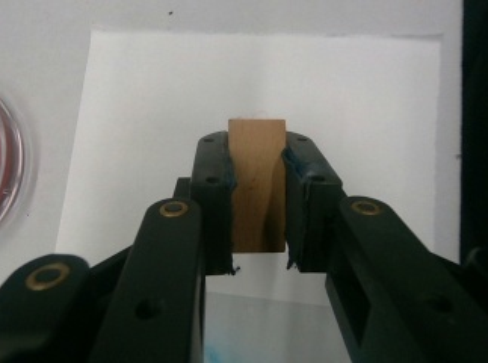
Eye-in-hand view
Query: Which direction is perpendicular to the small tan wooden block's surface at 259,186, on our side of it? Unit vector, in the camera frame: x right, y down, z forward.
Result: [0.02, 0.17, -0.99]
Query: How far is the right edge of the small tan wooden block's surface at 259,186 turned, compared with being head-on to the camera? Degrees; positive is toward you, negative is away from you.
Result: -4
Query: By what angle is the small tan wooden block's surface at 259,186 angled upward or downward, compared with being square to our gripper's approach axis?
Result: 8° up
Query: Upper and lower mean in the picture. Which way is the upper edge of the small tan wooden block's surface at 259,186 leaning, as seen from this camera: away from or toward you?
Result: Toward
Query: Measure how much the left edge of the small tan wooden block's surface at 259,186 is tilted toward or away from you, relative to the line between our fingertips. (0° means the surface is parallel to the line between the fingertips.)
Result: 0°
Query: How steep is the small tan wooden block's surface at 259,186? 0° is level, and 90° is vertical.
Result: 18°
